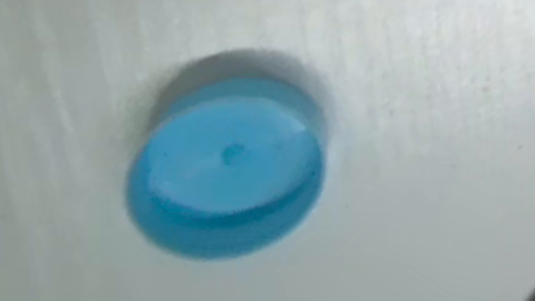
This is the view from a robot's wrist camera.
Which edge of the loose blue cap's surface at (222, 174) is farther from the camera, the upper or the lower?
lower

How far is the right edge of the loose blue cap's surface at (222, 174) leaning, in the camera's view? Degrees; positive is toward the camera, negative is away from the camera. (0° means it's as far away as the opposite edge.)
6

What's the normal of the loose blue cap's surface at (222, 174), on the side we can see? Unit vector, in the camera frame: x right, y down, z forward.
[-0.06, 0.53, -0.84]

